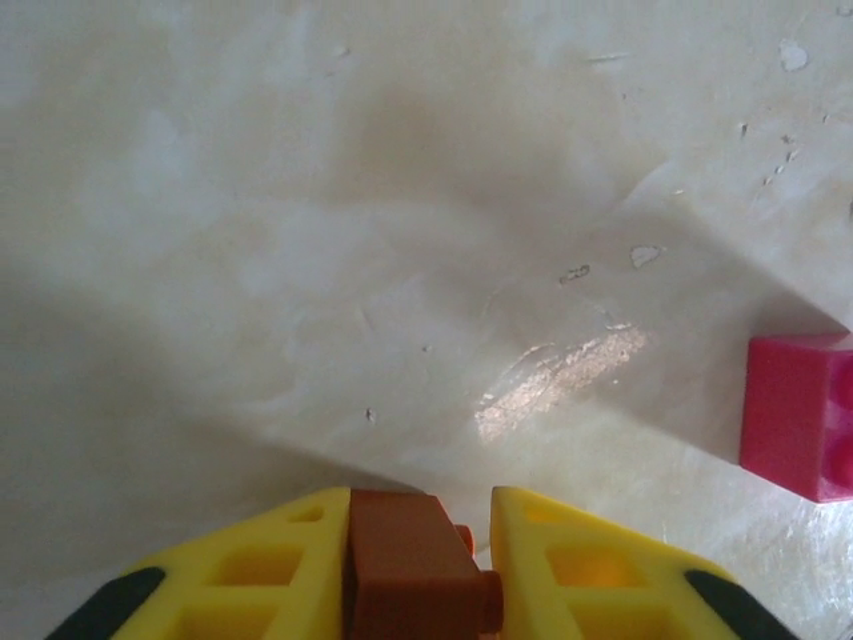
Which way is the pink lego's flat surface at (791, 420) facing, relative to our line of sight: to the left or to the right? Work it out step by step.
Normal (right, down, forward): [-0.96, 0.01, -0.28]
Result: To the left.
